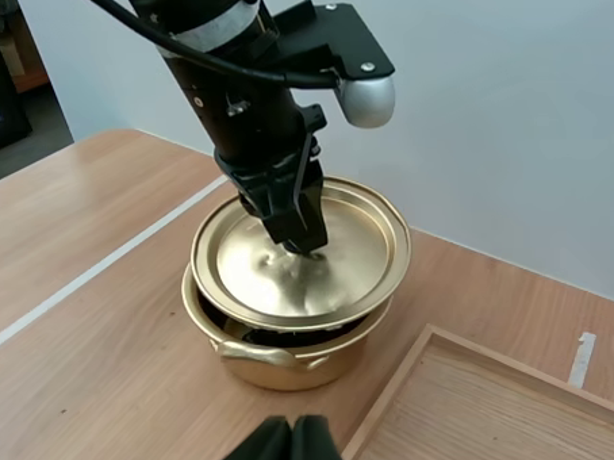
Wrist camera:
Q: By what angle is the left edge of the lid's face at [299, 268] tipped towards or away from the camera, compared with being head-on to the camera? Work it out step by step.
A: Normal (right, down, forward): (-0.04, -0.73, -0.68)
Result: away from the camera by 4°
